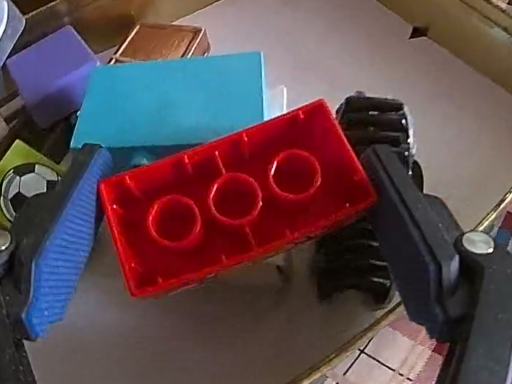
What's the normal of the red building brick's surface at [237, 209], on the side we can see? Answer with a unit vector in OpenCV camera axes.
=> (-0.07, -0.23, -0.97)
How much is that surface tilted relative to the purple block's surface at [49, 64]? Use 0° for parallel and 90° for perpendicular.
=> 13°
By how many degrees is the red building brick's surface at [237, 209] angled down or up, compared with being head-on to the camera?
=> up by 11°
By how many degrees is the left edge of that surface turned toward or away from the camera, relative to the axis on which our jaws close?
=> away by 7°
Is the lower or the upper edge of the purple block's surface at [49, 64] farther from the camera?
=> upper
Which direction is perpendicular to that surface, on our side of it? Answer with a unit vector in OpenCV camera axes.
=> (-0.05, -0.45, -0.89)
